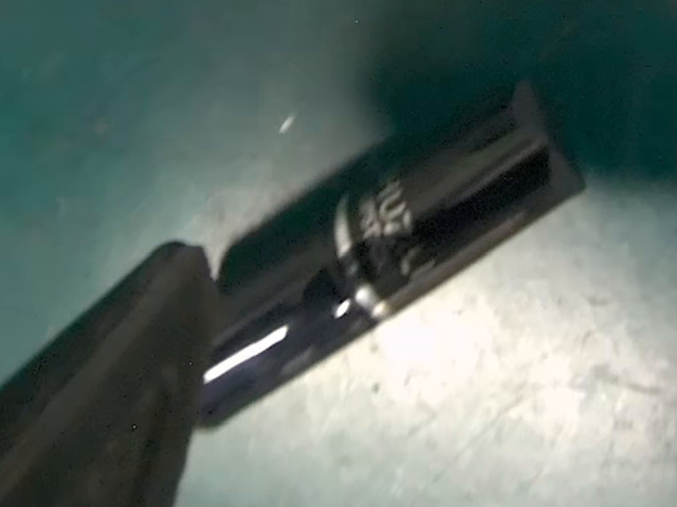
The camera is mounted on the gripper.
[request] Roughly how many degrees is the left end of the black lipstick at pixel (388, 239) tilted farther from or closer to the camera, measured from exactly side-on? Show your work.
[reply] Ends: left (181, 365); right (559, 135)
Axis, right to left (right, down, forward): [-0.81, 0.40, 0.44]
Result: 24 degrees farther from the camera
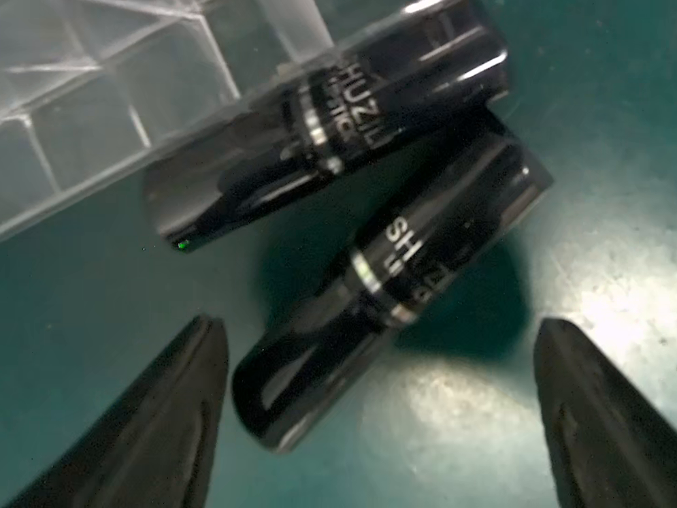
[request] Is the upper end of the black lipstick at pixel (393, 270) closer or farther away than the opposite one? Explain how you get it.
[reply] Ends: upper (517, 140); lower (244, 425)
Axis, lower to upper (right, down, forward): [0.69, -0.65, -0.33]
Result: closer
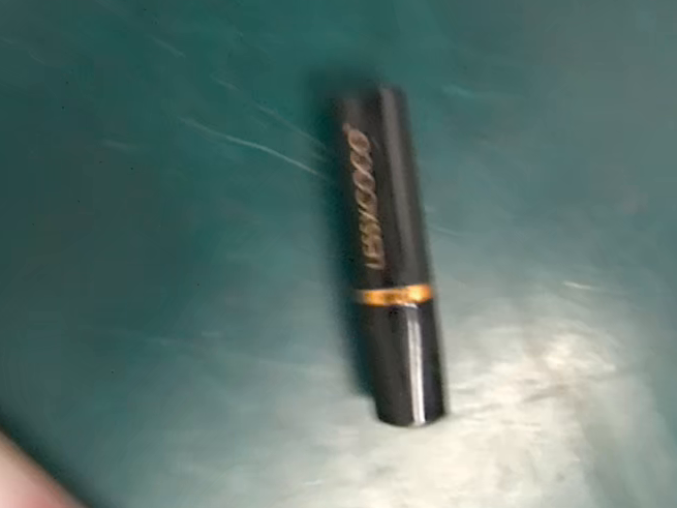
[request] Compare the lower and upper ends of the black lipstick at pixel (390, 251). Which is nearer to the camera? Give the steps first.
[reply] Ends: lower (413, 426); upper (369, 87)
Axis, upper to lower (right, down, forward): [0.13, 0.98, 0.13]
Result: the upper end
